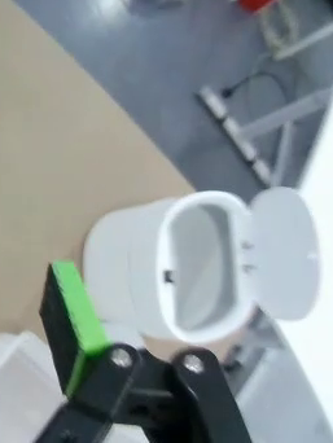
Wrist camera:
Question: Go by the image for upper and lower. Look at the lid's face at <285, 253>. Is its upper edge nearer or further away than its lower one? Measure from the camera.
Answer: Nearer

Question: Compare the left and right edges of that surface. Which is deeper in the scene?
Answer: Left

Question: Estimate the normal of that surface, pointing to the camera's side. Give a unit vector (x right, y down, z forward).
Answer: x=-0.92, y=0.13, z=-0.36

